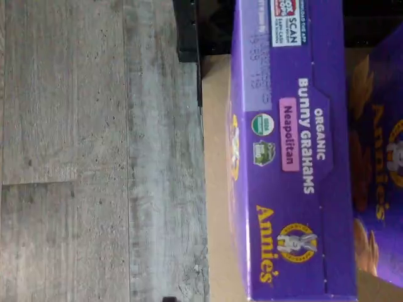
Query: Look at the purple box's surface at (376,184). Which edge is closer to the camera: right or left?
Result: the right edge
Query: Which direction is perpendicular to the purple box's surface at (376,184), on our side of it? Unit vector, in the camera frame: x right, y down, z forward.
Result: (-1.00, 0.01, 0.01)
